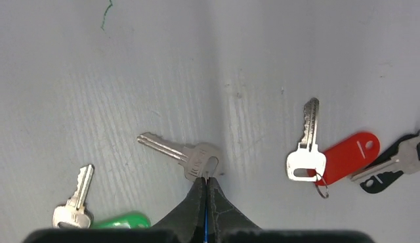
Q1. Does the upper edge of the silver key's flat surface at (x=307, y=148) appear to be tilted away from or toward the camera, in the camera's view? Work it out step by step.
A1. Normal (right, down, forward): x=-0.07, y=0.12, z=-0.99
Result: toward the camera

